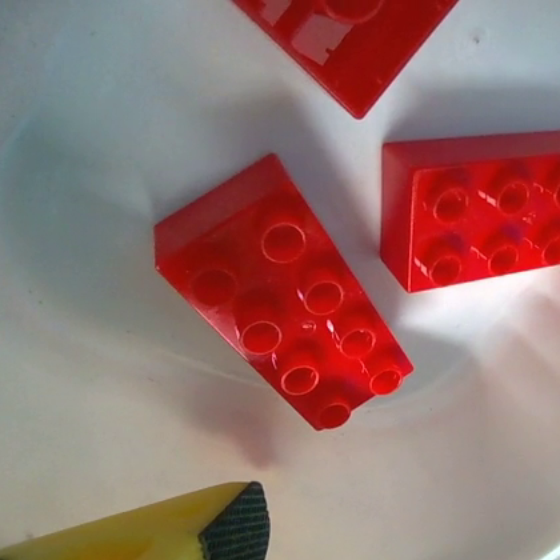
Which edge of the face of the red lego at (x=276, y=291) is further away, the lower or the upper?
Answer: Lower
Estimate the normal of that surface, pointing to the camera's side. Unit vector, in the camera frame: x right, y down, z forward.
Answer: [0.20, 0.45, -0.87]
